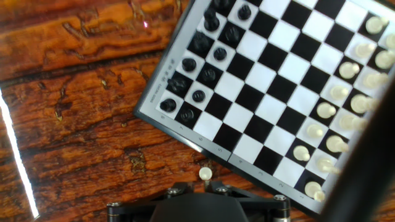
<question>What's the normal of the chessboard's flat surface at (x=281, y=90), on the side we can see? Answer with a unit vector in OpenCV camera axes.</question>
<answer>[-0.12, 0.03, -0.99]</answer>
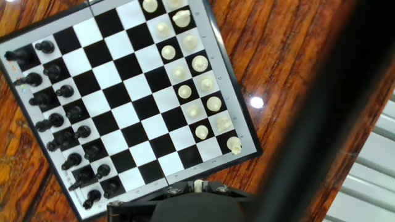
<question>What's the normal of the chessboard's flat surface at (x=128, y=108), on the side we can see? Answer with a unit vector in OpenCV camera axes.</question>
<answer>[0.01, 0.18, -0.98]</answer>
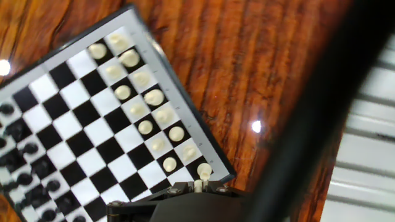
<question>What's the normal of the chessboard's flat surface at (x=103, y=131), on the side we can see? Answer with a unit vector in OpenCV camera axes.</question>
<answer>[0.01, 0.06, -1.00]</answer>
